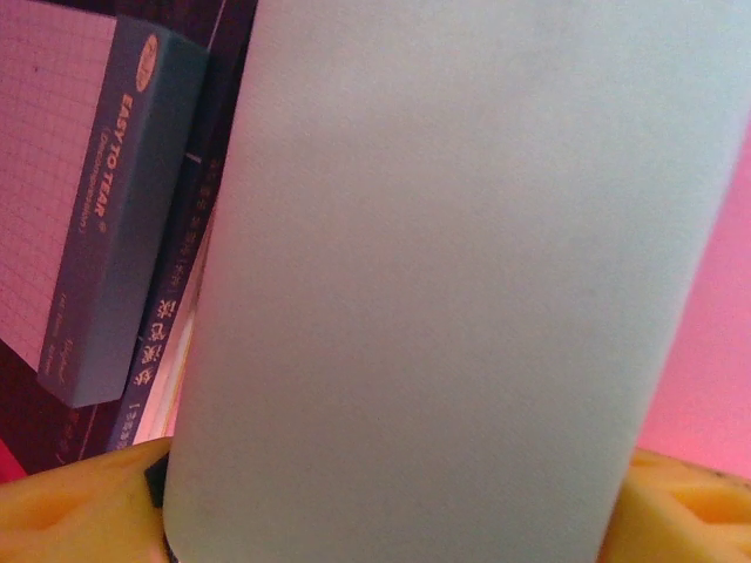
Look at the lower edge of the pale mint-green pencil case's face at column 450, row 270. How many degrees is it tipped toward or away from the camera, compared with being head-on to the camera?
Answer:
3 deg away
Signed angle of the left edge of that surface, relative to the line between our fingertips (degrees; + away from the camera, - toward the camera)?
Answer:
11
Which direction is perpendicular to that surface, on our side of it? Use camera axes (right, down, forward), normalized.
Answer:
(-0.19, 0.07, -0.98)
